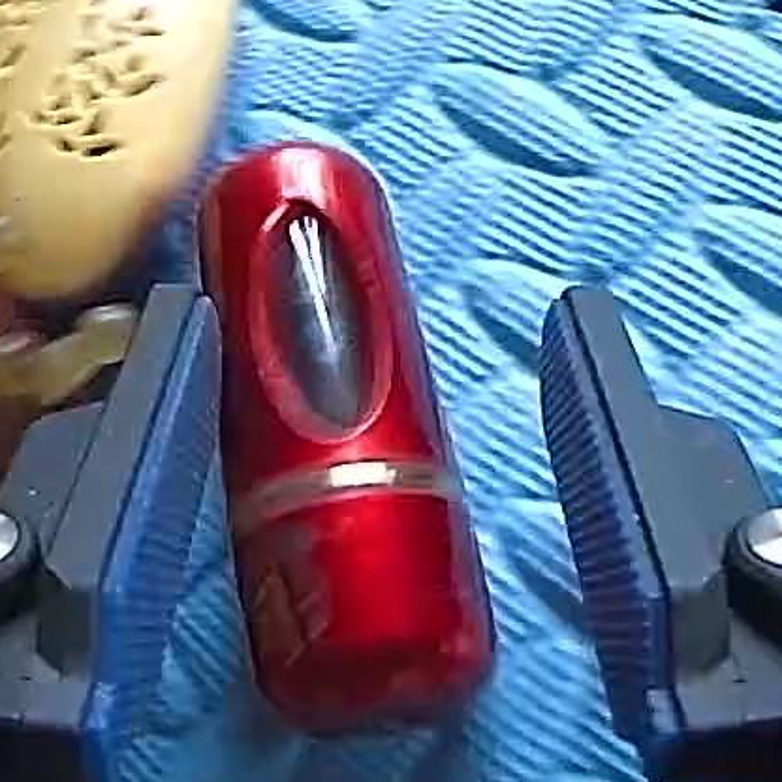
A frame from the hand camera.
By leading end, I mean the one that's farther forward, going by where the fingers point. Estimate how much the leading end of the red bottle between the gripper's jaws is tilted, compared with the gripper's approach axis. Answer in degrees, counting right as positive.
-11

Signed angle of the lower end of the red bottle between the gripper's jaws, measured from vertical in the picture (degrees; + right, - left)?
9

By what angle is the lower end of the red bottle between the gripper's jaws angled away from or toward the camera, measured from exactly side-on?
Toward by 22 deg

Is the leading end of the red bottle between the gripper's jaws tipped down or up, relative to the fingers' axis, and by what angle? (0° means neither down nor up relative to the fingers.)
Up by 33 deg

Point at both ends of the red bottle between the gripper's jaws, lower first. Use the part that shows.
(x=385, y=725) and (x=290, y=142)

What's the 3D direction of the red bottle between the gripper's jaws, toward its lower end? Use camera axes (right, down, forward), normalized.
[0.17, 0.91, -0.38]

